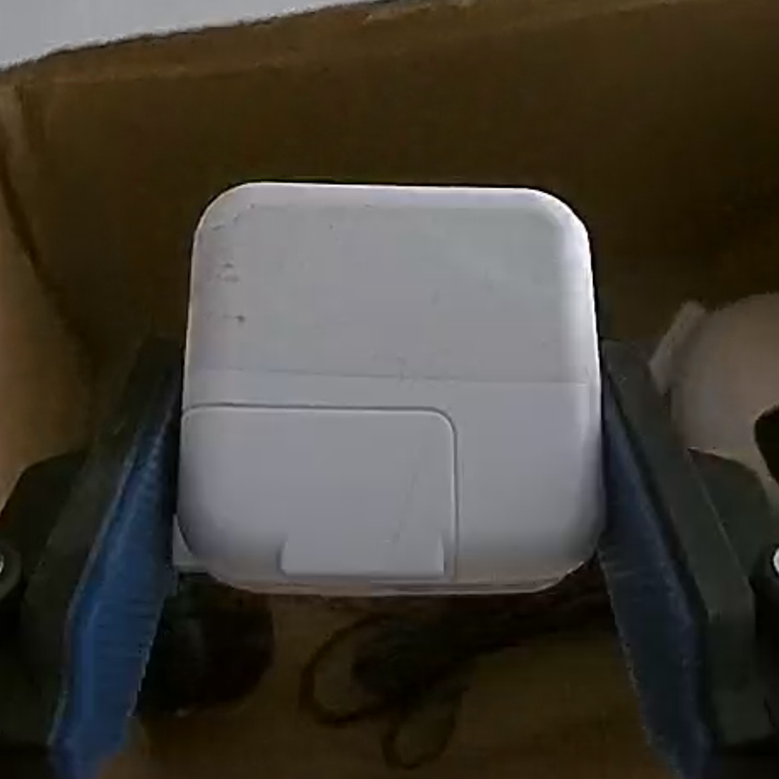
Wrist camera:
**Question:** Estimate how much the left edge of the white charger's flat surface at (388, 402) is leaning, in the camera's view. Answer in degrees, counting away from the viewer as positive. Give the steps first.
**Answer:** Normal (right, down, forward): x=0.10, y=-0.16, z=-0.98
Result: -6

